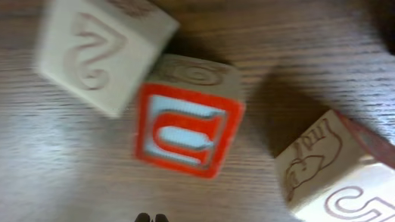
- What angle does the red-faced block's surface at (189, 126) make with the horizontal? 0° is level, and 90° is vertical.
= 0°
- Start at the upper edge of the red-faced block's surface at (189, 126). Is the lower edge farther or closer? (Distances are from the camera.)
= Farther
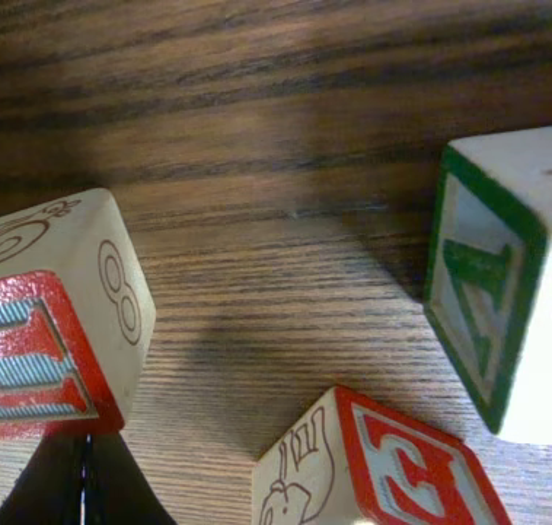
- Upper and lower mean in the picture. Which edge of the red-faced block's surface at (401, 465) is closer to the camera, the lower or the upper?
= Lower
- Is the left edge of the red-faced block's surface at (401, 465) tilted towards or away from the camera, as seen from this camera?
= Towards
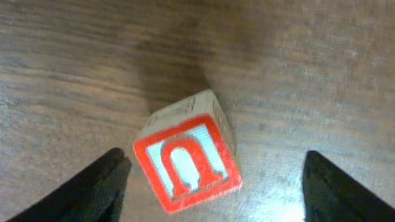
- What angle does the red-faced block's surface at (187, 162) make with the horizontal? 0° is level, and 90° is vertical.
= 1°
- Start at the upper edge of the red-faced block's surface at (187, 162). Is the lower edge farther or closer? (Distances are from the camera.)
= Farther
